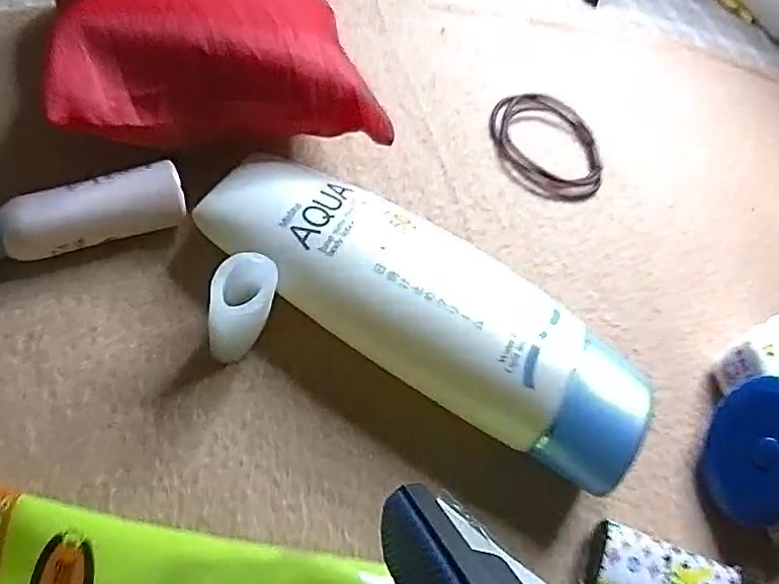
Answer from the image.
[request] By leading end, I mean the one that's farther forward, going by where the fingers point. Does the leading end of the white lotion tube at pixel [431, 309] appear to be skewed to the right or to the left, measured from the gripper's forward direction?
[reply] left
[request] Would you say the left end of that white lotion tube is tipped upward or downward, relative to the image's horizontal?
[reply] up
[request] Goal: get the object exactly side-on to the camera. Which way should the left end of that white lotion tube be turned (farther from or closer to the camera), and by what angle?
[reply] turn it 1 degree closer to the camera
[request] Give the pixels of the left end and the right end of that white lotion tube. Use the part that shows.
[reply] [215, 171] and [634, 459]
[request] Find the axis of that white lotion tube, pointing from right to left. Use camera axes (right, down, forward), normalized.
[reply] [-0.83, -0.55, 0.08]
